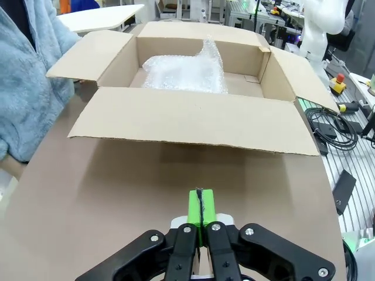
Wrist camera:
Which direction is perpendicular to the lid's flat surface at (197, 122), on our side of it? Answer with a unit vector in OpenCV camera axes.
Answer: (0.05, -0.73, -0.68)
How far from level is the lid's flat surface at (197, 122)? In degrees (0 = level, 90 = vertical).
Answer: 4 deg
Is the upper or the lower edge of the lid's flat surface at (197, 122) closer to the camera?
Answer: lower
